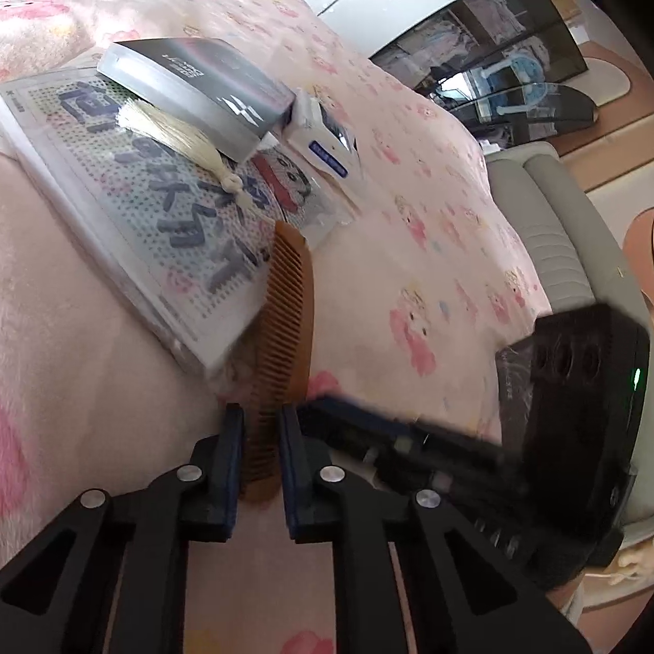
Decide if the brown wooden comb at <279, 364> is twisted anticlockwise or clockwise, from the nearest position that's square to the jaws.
Clockwise
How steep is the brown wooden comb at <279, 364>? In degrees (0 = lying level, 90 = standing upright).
9 deg
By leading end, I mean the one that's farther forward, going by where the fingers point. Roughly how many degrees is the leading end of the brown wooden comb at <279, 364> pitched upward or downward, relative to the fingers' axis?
56 deg up
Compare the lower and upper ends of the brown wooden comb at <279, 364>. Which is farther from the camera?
Upper
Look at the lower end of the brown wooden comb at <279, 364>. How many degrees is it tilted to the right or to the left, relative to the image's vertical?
9 deg left
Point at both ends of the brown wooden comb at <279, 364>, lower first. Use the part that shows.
<254, 503> and <300, 223>
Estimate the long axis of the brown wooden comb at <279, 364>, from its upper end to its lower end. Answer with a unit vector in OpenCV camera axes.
[-0.10, 0.92, -0.37]
